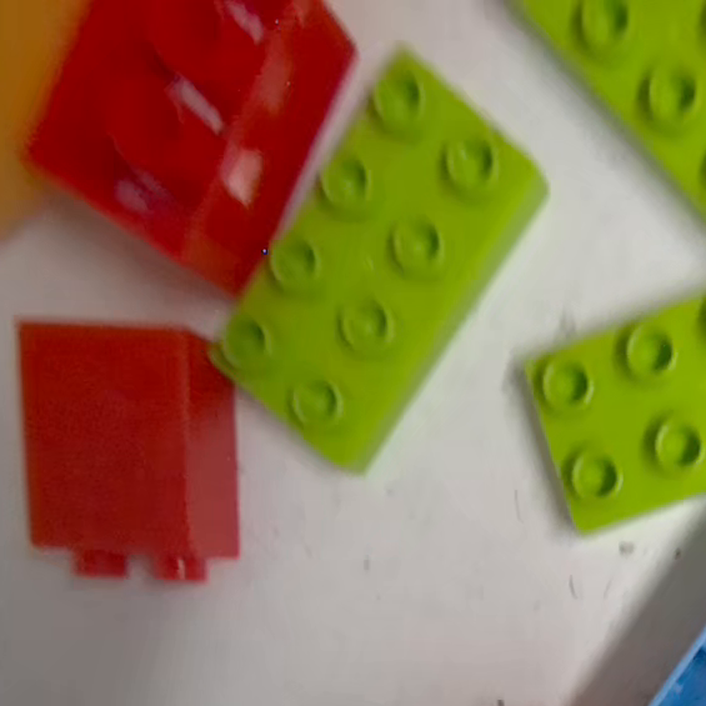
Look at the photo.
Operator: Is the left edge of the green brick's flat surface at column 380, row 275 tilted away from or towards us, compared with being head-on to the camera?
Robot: away
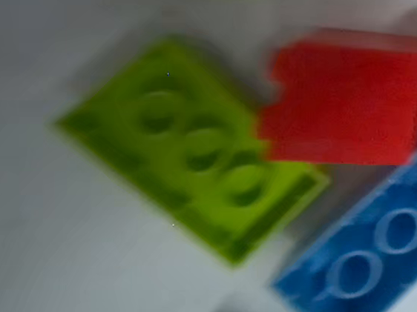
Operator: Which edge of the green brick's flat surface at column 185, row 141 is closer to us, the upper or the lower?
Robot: upper
